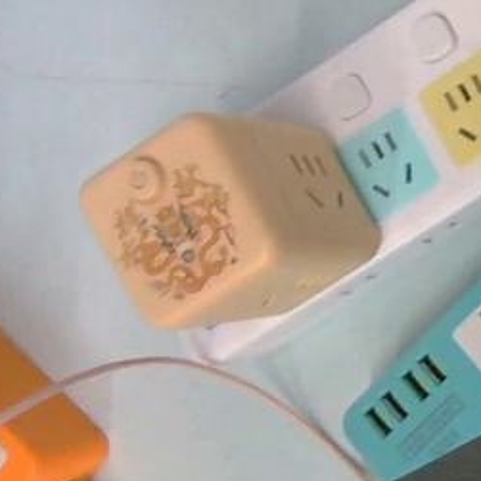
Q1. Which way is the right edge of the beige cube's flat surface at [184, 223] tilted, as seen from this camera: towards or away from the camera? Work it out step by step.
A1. Normal (right, down, forward): (-0.65, 0.02, -0.76)
Result: Towards the camera.

